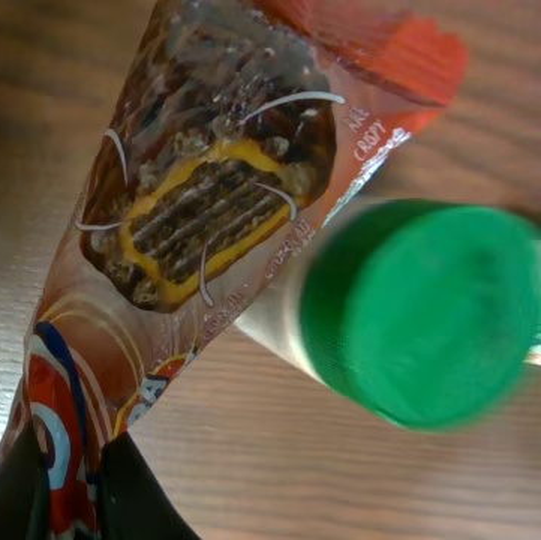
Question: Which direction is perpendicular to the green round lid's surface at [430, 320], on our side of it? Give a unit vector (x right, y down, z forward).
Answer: (0.51, 0.19, -0.84)

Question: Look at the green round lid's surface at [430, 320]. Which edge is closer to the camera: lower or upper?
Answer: Upper.

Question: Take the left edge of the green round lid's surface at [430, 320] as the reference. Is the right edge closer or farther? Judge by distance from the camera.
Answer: Farther.

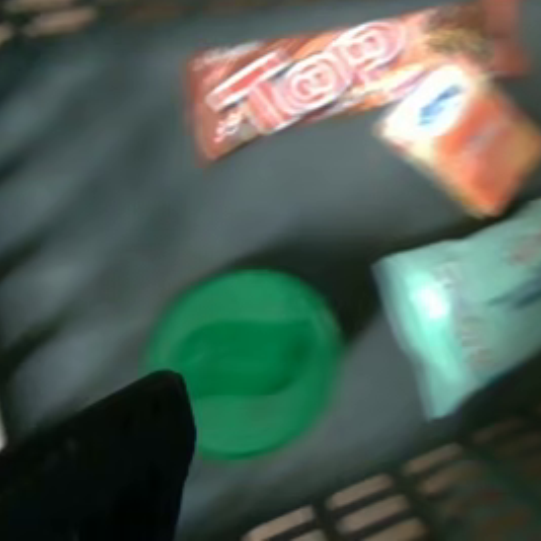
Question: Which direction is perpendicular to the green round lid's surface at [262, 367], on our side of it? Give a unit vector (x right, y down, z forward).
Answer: (0.00, -0.25, -0.97)

